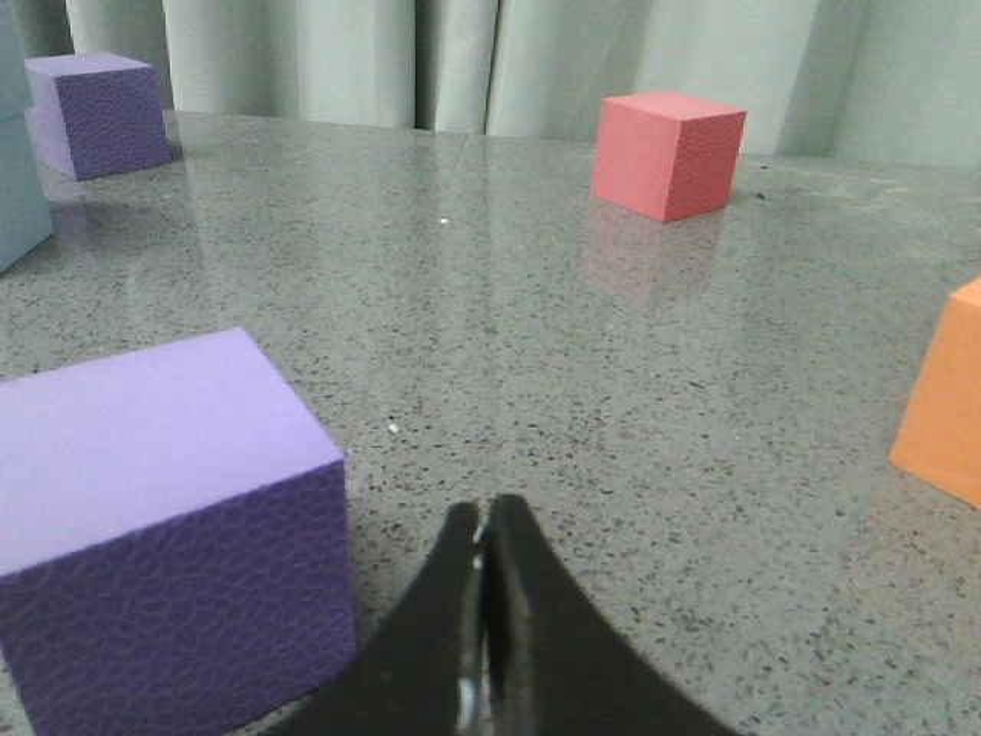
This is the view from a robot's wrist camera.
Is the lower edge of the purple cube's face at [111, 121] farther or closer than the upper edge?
Farther

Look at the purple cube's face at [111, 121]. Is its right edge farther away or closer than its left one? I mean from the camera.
Farther away

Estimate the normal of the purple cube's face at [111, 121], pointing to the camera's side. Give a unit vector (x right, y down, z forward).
x=0.77, y=0.35, z=-0.53

